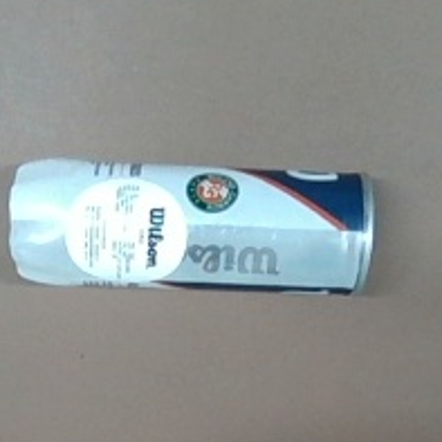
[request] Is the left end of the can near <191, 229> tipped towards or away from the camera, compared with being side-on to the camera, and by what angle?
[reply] 1° towards
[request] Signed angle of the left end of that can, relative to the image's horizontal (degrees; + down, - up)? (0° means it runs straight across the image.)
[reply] -2
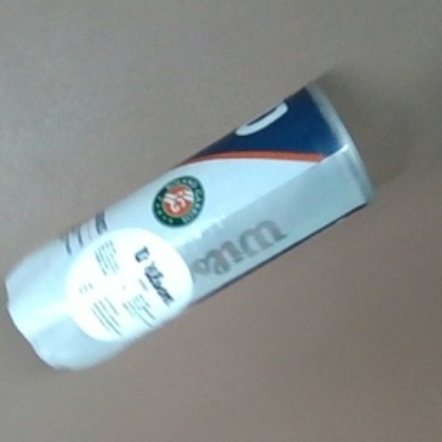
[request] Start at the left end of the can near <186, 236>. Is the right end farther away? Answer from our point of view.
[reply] nope
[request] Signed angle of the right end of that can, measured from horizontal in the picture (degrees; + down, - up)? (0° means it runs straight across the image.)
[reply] -31
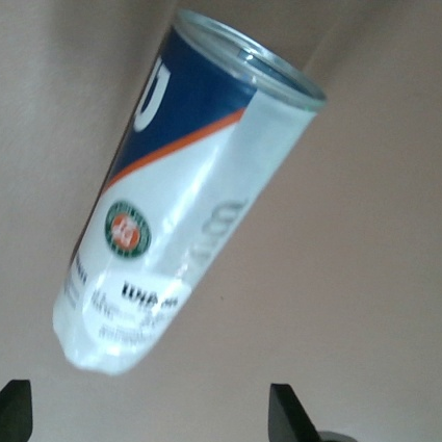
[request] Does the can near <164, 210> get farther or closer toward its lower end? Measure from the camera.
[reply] farther
